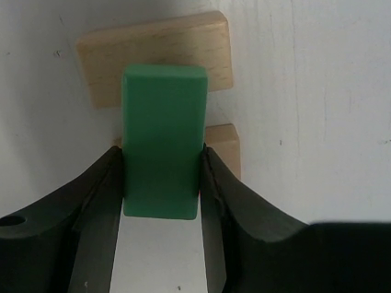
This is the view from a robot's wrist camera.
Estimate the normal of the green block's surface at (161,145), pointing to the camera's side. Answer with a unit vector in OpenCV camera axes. [0.04, 0.42, -0.91]
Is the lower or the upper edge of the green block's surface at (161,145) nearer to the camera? upper
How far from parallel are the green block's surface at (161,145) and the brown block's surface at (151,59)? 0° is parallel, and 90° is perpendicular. 9°
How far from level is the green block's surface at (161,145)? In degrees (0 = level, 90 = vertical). 11°
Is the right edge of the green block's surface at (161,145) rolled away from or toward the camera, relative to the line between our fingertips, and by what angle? 0°
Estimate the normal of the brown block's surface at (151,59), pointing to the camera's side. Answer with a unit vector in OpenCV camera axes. [0.12, 0.53, -0.84]
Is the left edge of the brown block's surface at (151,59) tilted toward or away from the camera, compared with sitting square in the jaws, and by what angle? toward by 4°
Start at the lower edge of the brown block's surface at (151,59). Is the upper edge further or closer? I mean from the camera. closer
